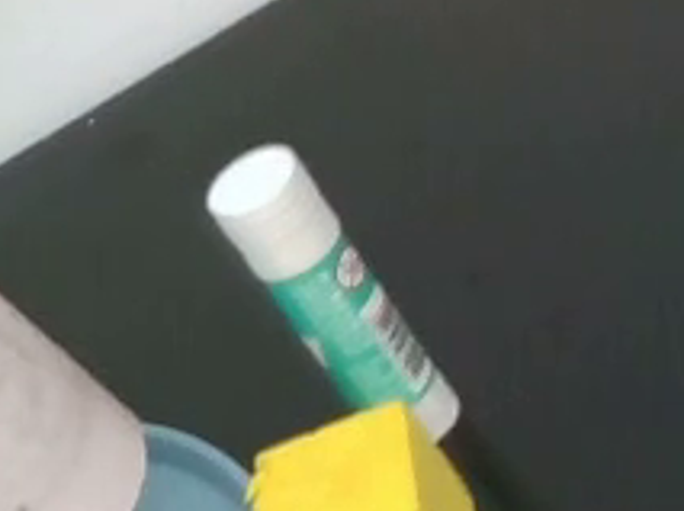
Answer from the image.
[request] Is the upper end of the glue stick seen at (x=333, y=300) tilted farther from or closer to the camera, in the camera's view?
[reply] closer to the camera
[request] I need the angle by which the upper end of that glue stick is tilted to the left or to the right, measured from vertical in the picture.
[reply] 39° to the left
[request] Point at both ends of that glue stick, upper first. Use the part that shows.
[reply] (x=226, y=166) and (x=443, y=437)
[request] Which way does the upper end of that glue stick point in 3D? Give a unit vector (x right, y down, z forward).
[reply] [-0.51, -0.68, -0.53]
